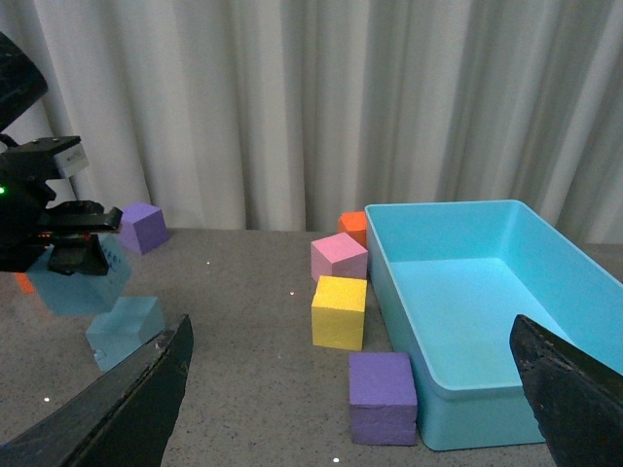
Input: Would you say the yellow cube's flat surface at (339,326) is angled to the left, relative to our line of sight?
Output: Yes
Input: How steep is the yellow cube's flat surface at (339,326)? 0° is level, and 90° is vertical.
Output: 89°
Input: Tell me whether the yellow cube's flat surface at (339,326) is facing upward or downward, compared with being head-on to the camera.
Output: Down
